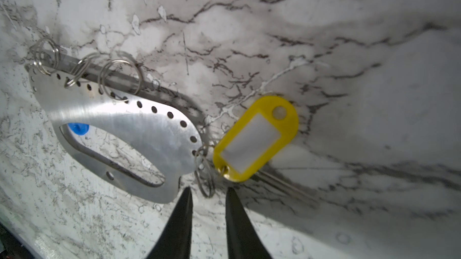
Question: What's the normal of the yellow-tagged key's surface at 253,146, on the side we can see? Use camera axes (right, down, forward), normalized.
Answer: x=-0.25, y=0.35, z=-0.90

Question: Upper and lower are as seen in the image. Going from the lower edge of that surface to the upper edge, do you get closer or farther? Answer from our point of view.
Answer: closer

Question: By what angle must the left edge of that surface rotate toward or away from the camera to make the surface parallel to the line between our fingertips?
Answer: turn it toward the camera by 22 deg

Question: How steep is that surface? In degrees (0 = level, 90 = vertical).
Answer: 3 deg

